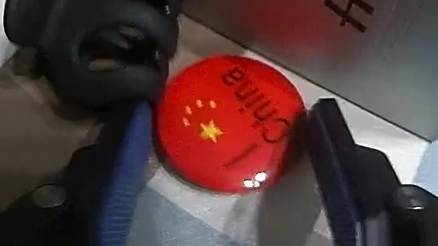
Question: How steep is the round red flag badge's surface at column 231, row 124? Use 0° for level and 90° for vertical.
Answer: 3°

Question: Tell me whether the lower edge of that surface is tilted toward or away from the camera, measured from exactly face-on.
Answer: Toward the camera

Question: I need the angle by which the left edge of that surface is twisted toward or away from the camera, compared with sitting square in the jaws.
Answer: 4° toward the camera

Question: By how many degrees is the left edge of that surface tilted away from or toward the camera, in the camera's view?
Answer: 5° toward the camera

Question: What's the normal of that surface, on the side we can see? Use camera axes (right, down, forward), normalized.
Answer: [0.05, -0.35, -0.94]

